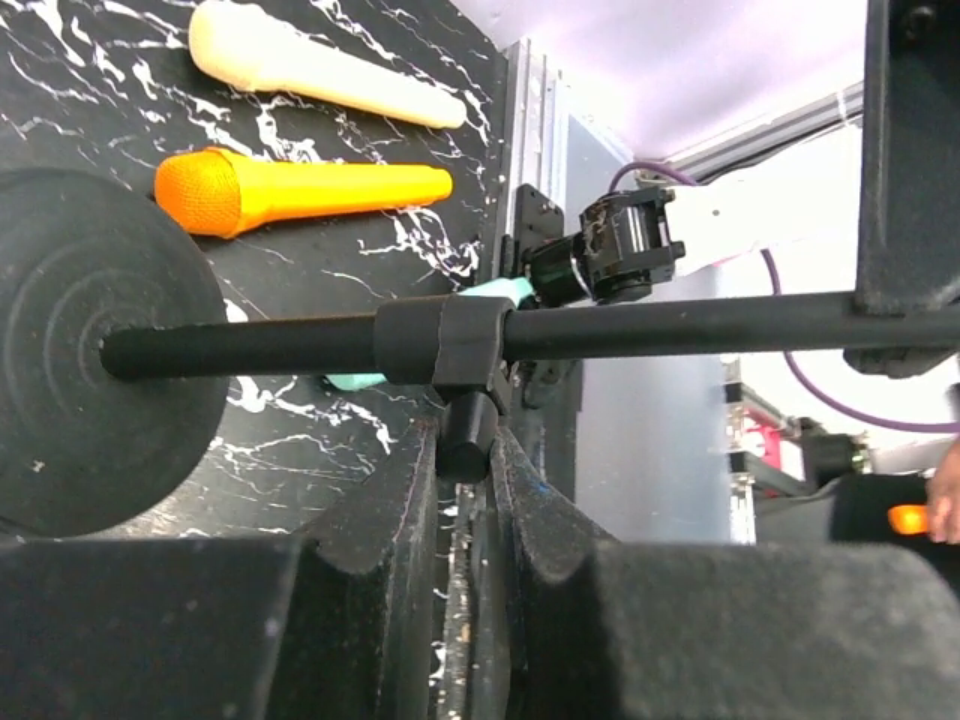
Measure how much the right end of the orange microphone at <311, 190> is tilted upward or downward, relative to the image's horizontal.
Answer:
2 deg upward
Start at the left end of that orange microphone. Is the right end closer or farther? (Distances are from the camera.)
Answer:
farther
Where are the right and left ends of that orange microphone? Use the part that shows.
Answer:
<452, 185> and <155, 196>
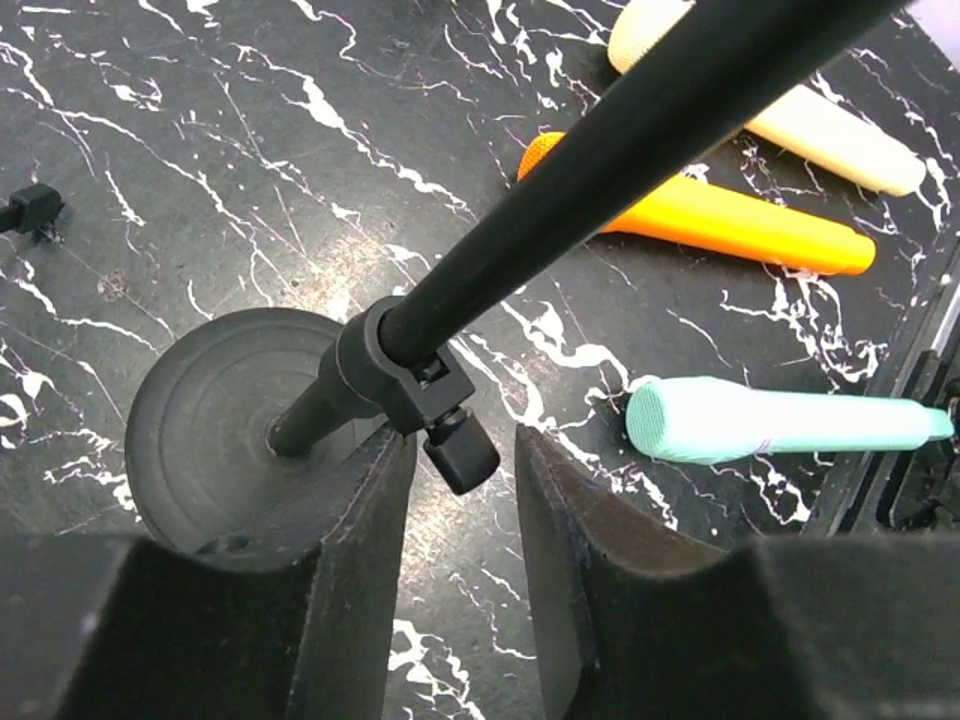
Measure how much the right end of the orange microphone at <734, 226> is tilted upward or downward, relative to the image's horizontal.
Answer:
13 deg downward
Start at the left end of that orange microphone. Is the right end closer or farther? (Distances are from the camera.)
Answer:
farther
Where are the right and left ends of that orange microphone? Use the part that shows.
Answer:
<873, 258> and <612, 197>
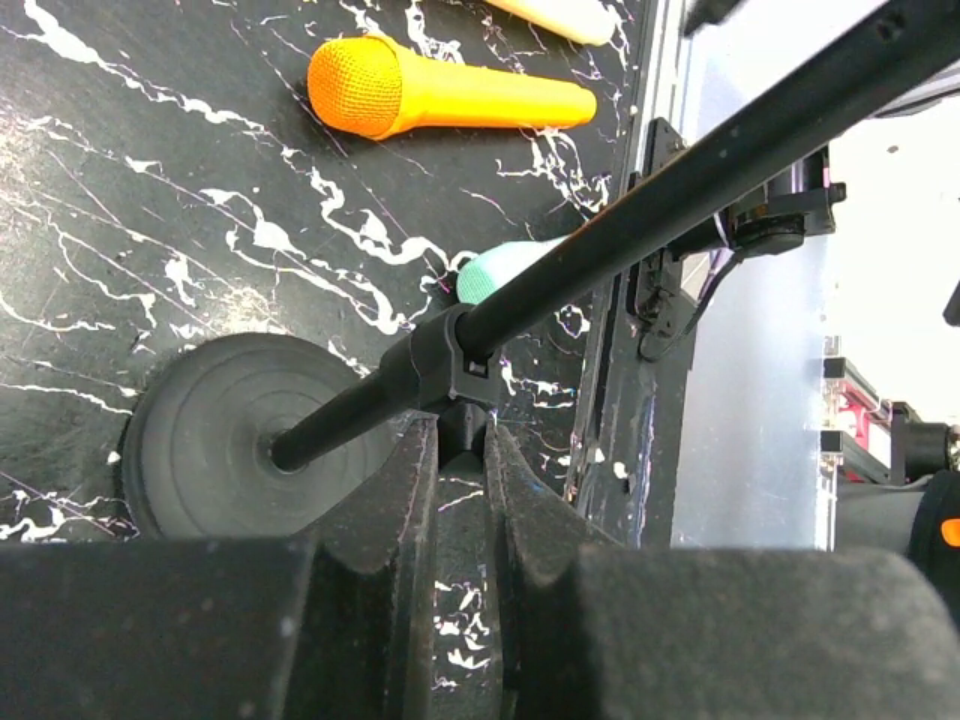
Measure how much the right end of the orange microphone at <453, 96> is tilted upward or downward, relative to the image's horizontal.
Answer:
5 deg downward
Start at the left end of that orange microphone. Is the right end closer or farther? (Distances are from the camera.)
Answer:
farther
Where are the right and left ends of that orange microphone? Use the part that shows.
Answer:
<596, 109> and <308, 83>
